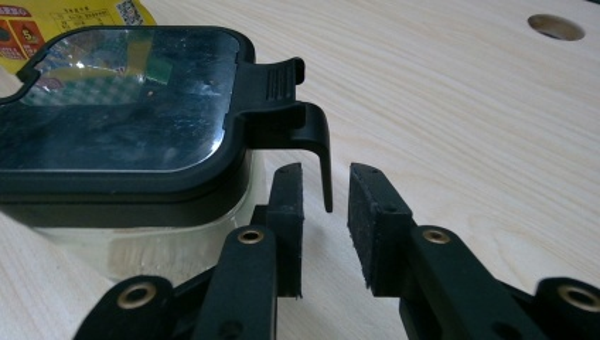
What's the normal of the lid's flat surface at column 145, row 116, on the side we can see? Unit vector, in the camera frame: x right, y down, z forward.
(0.03, -0.59, -0.81)
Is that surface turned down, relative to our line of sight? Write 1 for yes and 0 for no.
0
